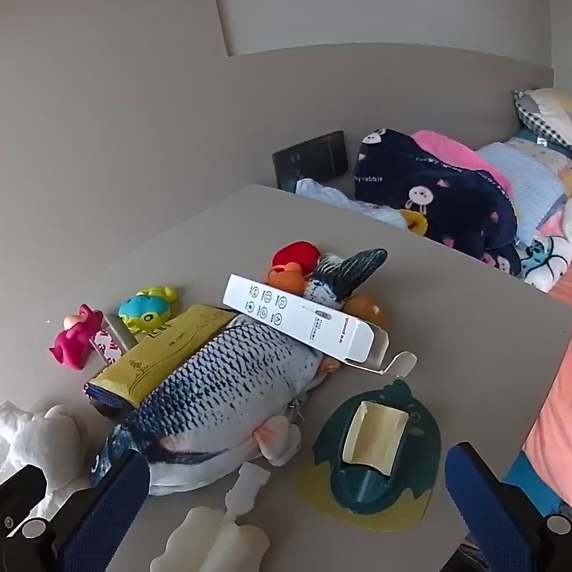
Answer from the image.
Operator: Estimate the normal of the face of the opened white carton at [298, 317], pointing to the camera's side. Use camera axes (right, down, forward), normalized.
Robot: x=-0.74, y=-0.17, z=-0.65
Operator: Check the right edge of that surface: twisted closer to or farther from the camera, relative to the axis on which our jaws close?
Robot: Closer.
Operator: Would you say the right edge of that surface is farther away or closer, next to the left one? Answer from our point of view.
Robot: Closer.
